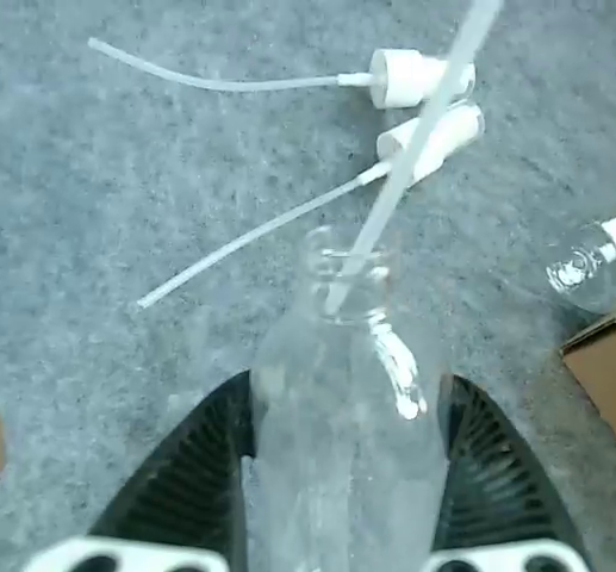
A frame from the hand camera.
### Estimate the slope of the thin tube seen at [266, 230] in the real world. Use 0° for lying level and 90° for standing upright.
0°.

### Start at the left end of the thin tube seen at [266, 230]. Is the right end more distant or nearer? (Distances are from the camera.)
More distant.

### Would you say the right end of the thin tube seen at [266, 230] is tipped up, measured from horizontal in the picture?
Yes.

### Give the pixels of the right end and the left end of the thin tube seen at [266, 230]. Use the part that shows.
[388, 163] and [135, 300]

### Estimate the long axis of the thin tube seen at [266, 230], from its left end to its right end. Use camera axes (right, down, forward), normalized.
[0.83, -0.50, 0.24]

